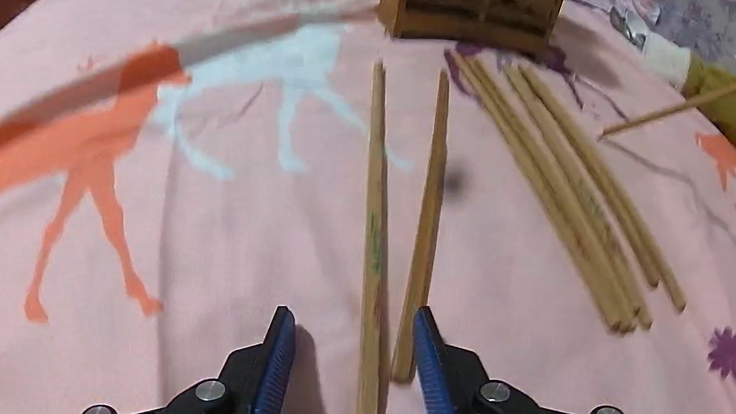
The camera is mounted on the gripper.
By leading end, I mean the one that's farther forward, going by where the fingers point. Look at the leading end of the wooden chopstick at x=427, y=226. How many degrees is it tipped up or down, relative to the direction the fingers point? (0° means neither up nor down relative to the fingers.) 34 degrees up
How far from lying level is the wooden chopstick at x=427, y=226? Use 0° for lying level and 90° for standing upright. 1 degree
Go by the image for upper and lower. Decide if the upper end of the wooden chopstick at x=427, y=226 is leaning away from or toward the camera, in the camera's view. Away from the camera
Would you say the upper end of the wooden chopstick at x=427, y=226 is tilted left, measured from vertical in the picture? No
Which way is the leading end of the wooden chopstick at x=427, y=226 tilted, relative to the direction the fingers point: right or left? Right
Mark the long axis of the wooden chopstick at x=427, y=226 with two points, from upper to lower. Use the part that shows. x=447, y=70 and x=398, y=381
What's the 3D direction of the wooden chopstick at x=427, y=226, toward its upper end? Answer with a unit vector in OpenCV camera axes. x=0.21, y=-0.72, z=0.66
